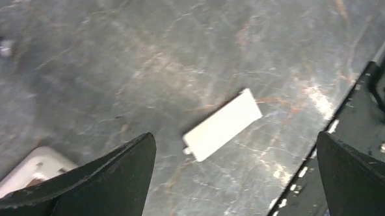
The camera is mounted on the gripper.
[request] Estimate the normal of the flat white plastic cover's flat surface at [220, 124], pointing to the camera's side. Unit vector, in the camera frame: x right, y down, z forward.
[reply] x=0.35, y=0.11, z=-0.93
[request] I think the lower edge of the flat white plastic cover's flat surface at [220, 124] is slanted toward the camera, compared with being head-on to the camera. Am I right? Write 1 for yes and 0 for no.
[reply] 0
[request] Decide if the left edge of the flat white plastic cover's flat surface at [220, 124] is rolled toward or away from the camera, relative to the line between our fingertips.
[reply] toward
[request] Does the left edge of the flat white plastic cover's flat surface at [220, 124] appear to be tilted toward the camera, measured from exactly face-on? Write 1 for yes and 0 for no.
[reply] 1
